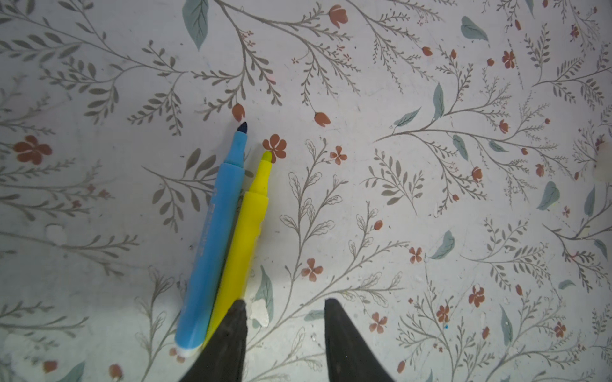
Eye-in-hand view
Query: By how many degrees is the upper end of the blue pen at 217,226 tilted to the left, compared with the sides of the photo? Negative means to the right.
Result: -14
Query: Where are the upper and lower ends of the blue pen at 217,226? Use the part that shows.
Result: 243,121 and 185,357
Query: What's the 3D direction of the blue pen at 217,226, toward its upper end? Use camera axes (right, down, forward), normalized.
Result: (0.20, -0.97, 0.14)
